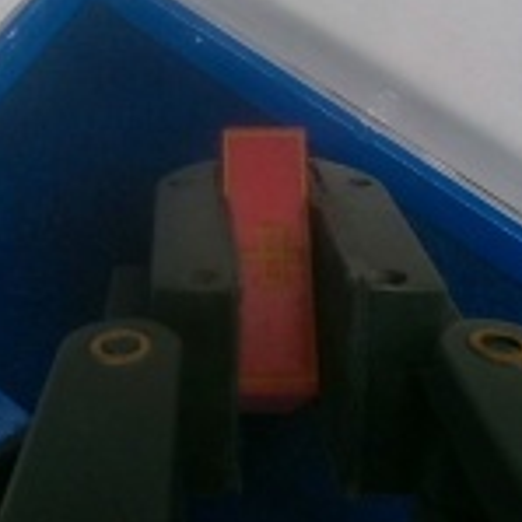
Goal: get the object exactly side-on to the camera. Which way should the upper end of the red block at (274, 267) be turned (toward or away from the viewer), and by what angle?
turn it 18° toward the viewer
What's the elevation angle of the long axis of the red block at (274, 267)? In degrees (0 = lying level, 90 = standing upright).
6°
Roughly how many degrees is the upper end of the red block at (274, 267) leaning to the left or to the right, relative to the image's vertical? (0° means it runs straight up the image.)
3° left
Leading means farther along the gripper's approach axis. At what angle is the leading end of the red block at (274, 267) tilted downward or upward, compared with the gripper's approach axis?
48° up
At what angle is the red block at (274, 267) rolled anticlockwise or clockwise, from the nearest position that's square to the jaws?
1° anticlockwise
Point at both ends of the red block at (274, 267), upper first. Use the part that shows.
(266, 129) and (282, 411)
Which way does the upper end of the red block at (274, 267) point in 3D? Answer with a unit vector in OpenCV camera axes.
x=-0.04, y=-0.95, z=0.32
